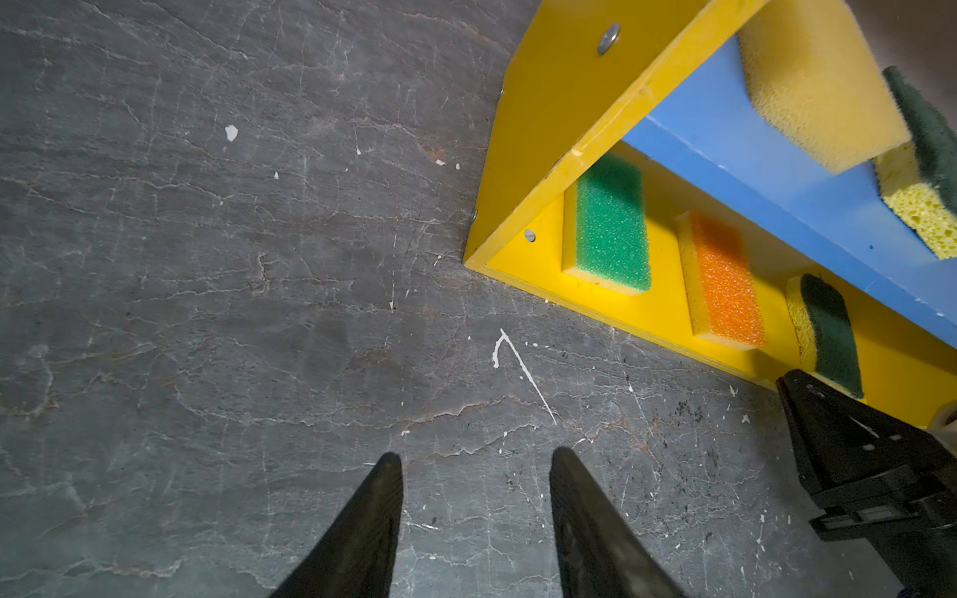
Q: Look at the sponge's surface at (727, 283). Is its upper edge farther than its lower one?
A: yes
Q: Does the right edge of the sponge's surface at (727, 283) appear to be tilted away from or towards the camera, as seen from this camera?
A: away
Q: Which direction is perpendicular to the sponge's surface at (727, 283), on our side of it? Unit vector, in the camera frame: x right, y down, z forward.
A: [0.39, -0.28, -0.88]
